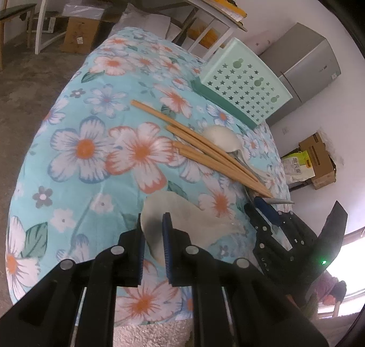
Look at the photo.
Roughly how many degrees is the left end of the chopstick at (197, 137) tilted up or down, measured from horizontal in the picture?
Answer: Up by 32 degrees
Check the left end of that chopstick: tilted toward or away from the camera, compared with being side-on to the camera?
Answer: Toward the camera
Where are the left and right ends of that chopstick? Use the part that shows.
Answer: (131, 100) and (259, 181)
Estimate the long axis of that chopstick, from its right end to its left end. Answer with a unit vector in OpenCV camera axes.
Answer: [-0.80, -0.40, -0.44]
